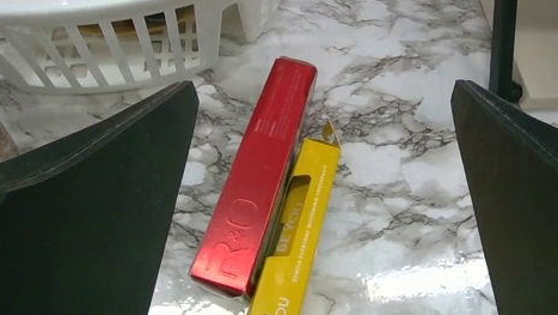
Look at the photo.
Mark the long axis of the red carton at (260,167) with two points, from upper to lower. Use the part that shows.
(296,59) and (219,291)
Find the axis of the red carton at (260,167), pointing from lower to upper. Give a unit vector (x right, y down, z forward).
(0.28, -0.90, 0.34)
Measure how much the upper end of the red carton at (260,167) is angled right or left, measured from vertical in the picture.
18 deg right
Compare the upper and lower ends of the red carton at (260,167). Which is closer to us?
lower
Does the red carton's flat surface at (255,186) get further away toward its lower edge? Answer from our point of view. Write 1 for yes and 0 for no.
0
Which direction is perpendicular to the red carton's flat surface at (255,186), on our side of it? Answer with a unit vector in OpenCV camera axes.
(0.03, -0.34, -0.94)
